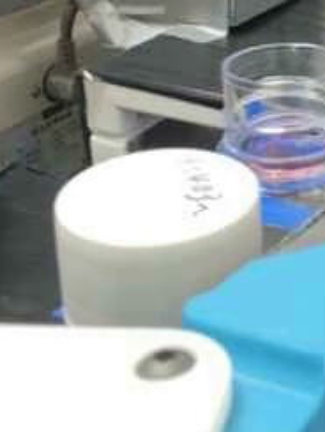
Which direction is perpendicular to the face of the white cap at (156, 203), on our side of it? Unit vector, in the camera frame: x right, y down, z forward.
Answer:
[-0.08, -0.83, -0.55]
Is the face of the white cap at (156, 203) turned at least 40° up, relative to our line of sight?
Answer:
Yes.
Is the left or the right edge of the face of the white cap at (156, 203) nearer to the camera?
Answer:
The right edge.
